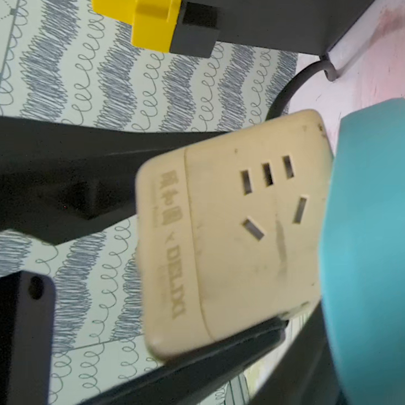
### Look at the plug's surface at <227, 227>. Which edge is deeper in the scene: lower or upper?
upper

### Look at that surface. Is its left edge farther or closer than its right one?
farther

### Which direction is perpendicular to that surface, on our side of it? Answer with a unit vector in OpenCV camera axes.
x=-0.32, y=-0.28, z=-0.90

